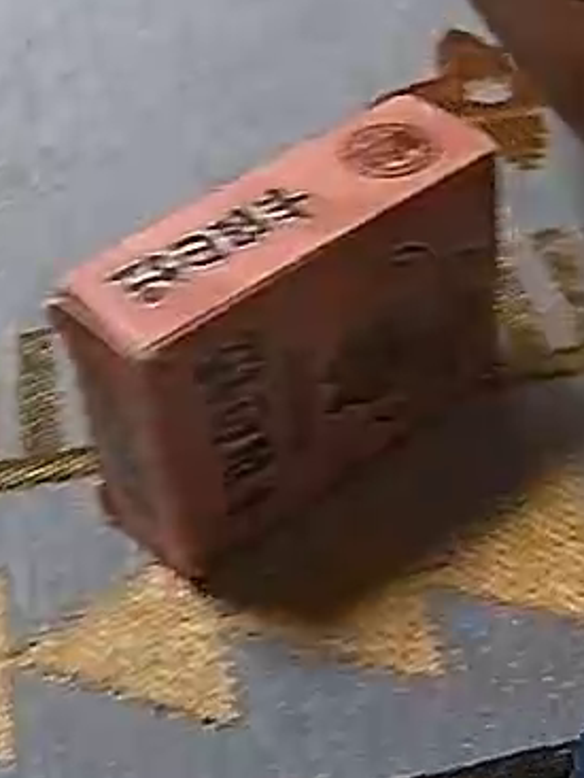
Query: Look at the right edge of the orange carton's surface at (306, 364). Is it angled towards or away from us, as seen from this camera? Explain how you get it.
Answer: Normal (right, down, forward): x=0.63, y=0.50, z=-0.60
Result: Away from us.
